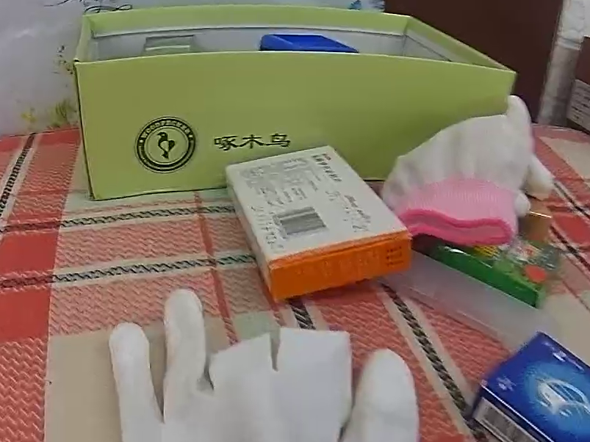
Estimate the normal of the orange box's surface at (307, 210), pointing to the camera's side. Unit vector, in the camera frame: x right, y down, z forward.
(-0.09, -0.84, -0.54)
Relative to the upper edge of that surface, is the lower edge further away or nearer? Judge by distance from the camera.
Nearer.
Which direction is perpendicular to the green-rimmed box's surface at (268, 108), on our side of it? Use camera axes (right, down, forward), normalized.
(0.28, 0.54, -0.79)
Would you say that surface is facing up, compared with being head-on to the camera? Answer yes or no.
No.
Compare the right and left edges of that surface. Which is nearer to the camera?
Left.
